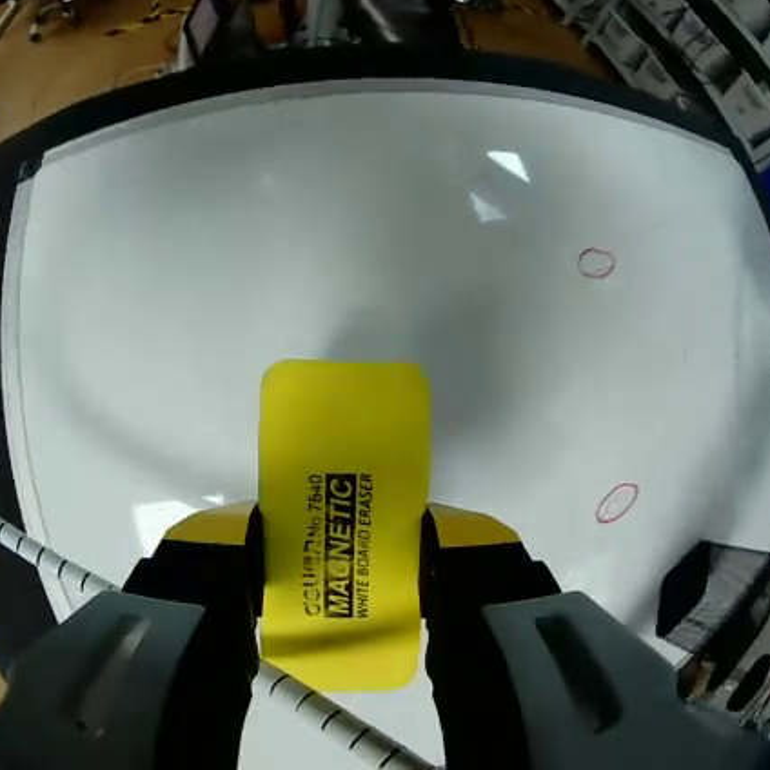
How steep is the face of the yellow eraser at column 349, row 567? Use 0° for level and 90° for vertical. 5°
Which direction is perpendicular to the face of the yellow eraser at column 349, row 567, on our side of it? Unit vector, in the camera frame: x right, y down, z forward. (0.13, -0.10, -0.99)
